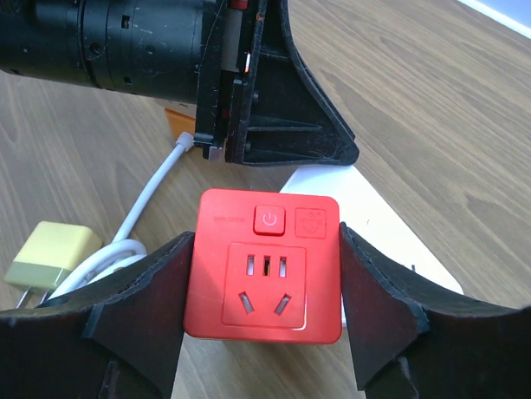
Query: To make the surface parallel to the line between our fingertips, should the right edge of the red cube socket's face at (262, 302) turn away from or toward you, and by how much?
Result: Turn it toward me by 7°.
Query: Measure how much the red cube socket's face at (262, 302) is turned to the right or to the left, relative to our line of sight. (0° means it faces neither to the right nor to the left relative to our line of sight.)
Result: Right by 4°.
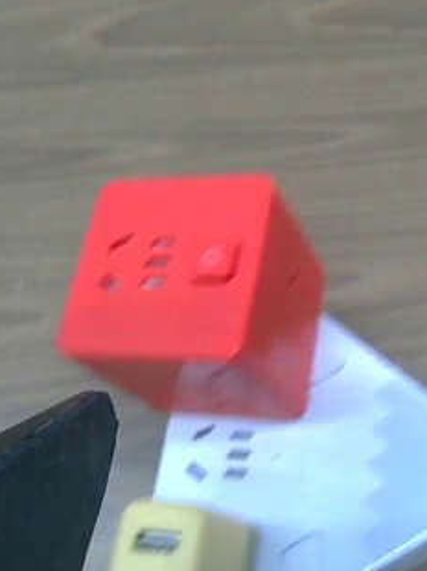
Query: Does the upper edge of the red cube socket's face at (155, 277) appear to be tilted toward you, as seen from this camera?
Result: No.
